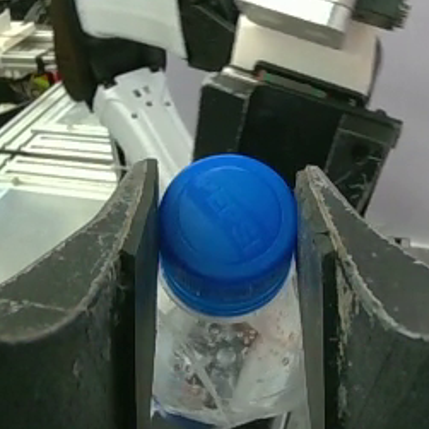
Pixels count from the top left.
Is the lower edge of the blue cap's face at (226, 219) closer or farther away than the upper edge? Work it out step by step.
Normal (right, down, forward): x=0.01, y=-0.23, z=-0.97
Result: Closer.
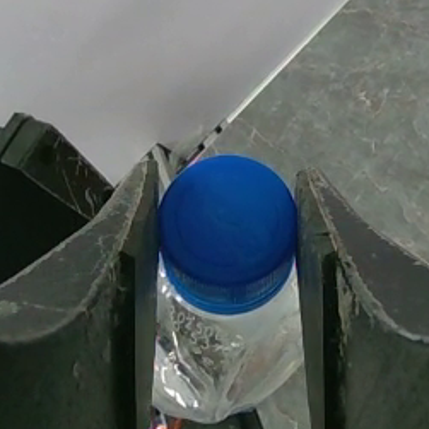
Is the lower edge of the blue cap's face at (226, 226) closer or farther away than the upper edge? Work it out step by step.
Normal (right, down, forward): x=-0.01, y=-0.33, z=-0.94
Result: Closer.
